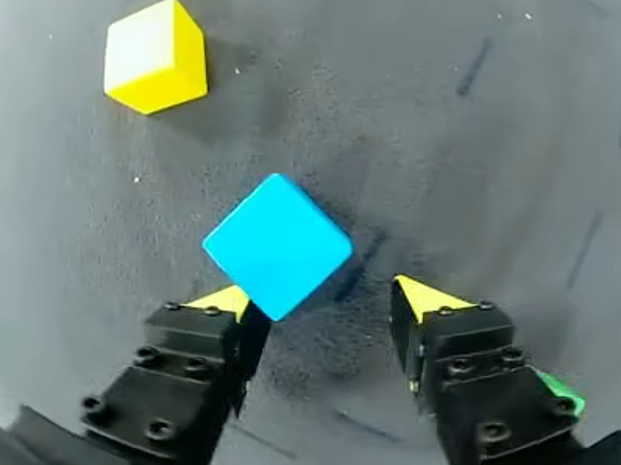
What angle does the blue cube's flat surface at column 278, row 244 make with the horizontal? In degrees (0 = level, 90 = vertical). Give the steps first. Normal (right, down, forward): [-0.11, 0.09, -0.99]
Up: [-0.11, 0.07, -0.99]
Result: 1°
